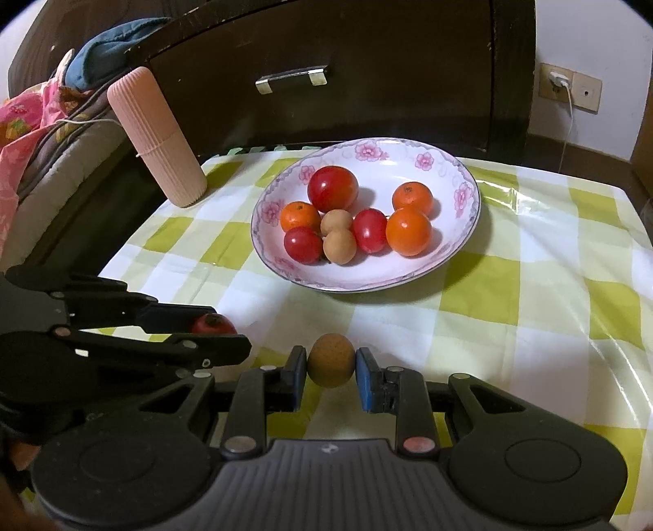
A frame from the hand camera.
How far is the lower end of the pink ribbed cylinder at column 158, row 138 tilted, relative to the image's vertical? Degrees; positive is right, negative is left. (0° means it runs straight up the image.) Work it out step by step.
Ends: lower column 194, row 201; upper column 125, row 75
Result: 29
